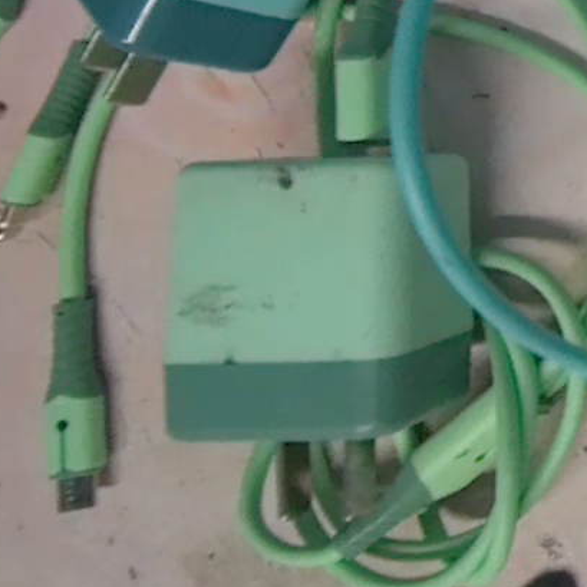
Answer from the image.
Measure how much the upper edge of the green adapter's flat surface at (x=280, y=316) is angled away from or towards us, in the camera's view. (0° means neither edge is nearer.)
9 degrees towards us.
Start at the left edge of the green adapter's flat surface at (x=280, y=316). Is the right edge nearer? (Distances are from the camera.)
Yes.
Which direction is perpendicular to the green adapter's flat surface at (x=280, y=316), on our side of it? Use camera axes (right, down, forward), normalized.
[-0.61, 0.10, -0.78]
